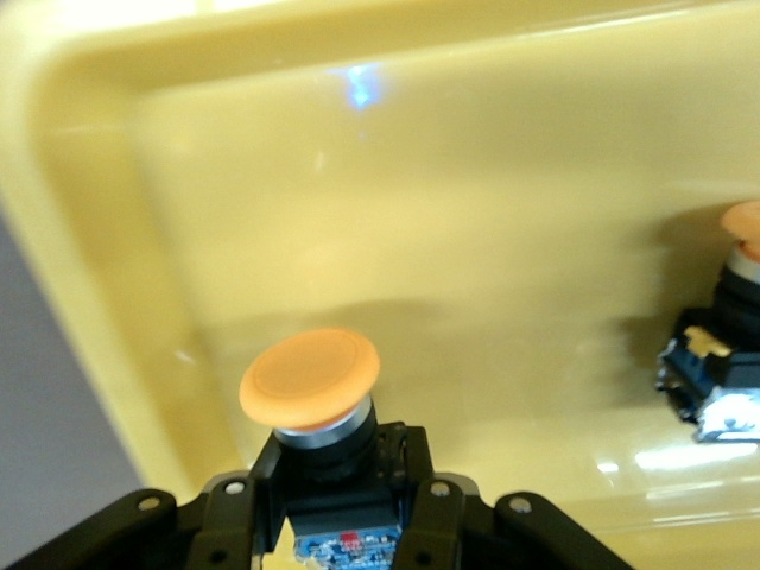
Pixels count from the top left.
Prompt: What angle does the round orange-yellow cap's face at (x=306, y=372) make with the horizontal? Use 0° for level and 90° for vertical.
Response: 89°

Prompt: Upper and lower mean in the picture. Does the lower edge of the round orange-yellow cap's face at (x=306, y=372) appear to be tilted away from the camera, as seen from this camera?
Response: nope

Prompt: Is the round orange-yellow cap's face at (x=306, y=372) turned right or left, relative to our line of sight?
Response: left

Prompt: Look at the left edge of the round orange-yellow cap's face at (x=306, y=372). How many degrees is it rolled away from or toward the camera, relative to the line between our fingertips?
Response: 8° away

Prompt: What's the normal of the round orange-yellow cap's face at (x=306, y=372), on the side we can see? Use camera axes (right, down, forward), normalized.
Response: [-0.15, -0.88, -0.44]

